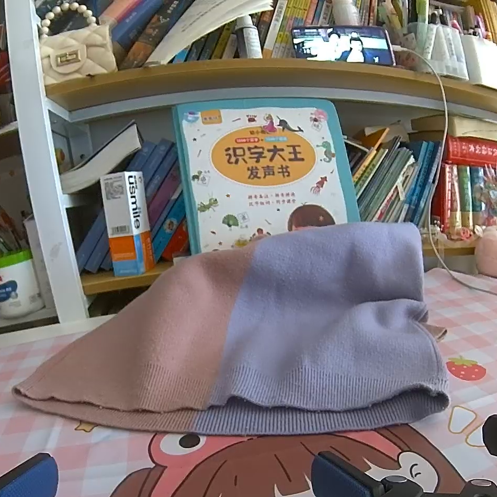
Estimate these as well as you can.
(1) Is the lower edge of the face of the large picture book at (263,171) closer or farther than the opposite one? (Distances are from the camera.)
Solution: closer
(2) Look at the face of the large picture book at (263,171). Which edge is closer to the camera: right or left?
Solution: the left edge
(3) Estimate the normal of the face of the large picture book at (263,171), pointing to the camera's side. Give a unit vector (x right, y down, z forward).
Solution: [0.17, -0.12, -0.98]
